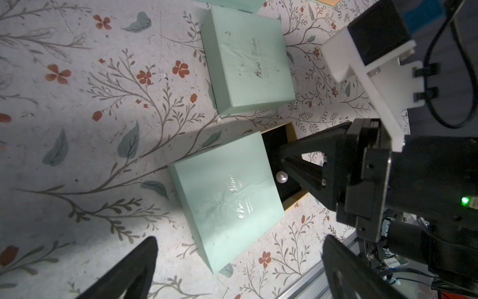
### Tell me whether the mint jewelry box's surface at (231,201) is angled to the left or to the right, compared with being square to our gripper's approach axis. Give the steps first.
Normal (right, down, forward): [0.50, -0.08, -0.87]
Fingers: [0.00, -0.45, 0.89]
Result: To the right

